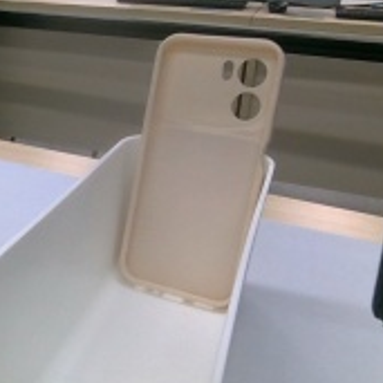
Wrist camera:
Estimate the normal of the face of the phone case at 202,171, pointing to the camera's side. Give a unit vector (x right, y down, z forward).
(-0.15, 0.02, -0.99)
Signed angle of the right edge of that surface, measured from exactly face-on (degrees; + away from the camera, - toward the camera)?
-8
